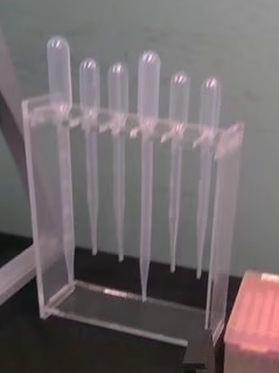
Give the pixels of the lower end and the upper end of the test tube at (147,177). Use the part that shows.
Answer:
(144,301) and (150,50)
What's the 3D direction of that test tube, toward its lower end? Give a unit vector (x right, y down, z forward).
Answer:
x=-0.02, y=0.90, z=0.43
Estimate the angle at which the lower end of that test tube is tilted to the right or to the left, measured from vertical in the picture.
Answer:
1 degree left
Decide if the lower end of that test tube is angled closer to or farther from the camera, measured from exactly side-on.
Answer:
Farther
